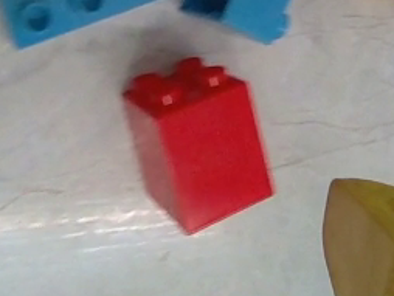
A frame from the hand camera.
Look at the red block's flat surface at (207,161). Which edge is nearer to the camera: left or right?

left

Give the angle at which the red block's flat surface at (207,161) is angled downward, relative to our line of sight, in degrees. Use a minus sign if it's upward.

20

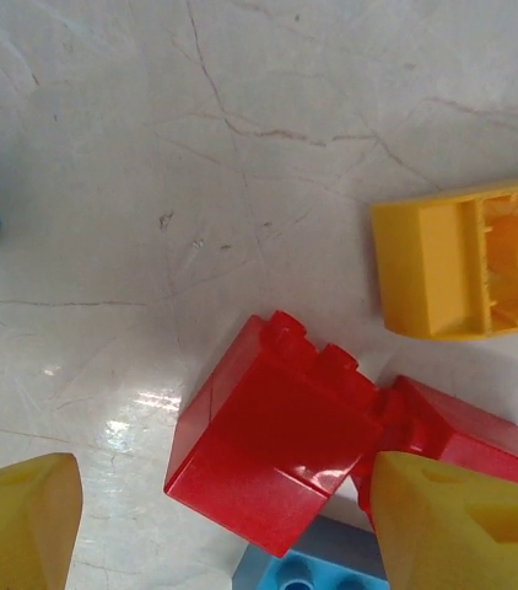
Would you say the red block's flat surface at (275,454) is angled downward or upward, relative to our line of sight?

down

